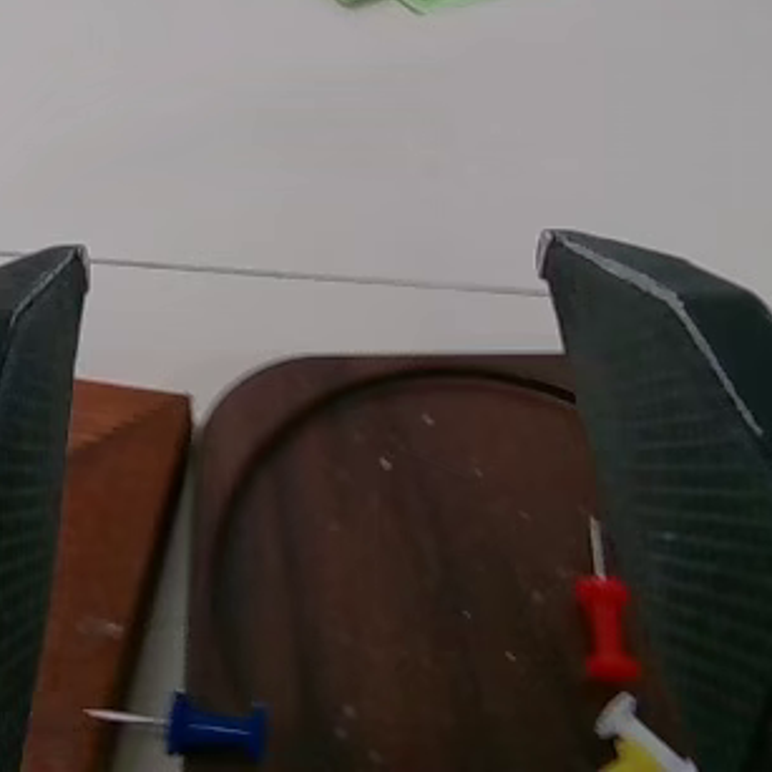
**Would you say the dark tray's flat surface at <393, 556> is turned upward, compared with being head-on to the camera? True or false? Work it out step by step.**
Normal (right, down, forward): [0.13, -0.62, -0.78]
Result: True

